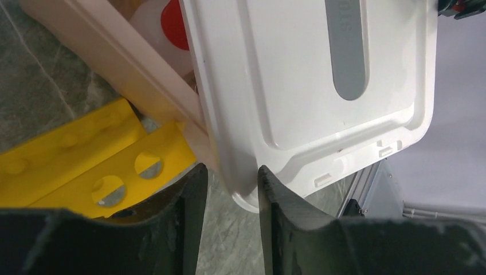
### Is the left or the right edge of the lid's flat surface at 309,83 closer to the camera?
the left edge

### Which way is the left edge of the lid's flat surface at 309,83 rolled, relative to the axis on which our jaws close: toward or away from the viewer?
toward the viewer

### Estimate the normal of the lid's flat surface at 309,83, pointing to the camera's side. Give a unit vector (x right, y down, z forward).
[0.46, 0.14, -0.87]

